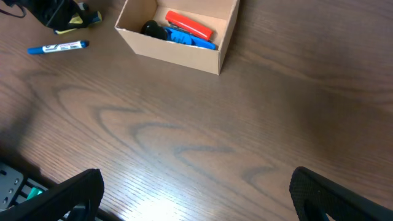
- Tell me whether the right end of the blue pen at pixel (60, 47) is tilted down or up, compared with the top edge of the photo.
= Up
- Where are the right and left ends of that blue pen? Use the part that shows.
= (89, 43) and (27, 52)
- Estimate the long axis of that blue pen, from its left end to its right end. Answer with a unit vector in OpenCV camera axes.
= (0.99, -0.10, -0.07)
